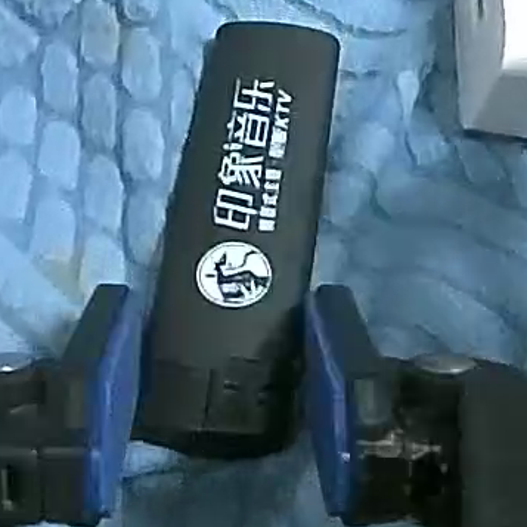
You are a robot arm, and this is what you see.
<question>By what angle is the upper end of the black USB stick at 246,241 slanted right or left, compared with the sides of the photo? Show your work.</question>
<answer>Ends: upper 273,23; lower 217,458
Result: 7° right.</answer>
